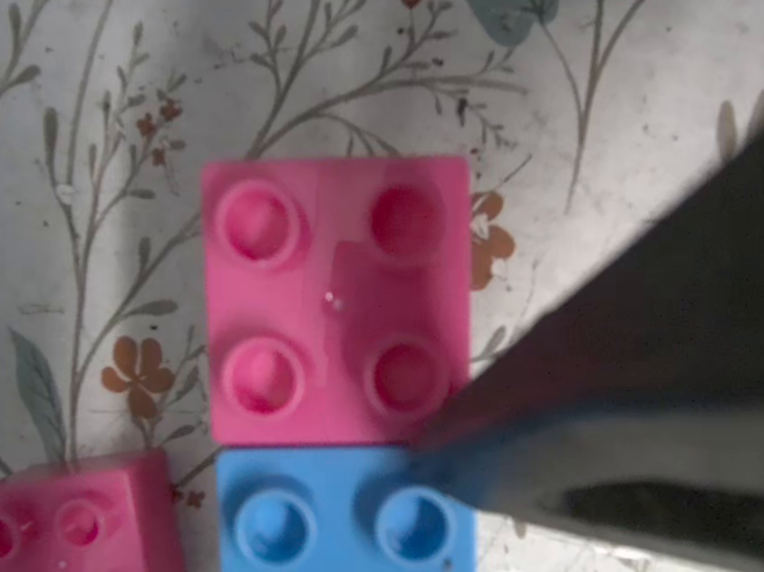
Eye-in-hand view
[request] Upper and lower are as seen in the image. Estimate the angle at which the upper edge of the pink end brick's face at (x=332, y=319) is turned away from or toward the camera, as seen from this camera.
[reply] 0°
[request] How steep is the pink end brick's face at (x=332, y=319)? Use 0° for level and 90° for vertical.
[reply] 1°
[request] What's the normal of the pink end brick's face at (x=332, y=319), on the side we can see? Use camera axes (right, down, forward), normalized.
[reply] [-0.01, -0.04, -1.00]
